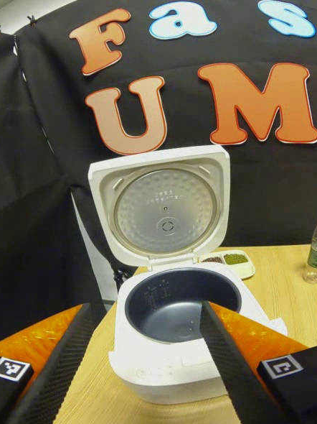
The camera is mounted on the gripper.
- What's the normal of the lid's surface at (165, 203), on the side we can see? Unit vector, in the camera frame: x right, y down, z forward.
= [0.07, 0.54, -0.84]
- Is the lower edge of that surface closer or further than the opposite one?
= Further
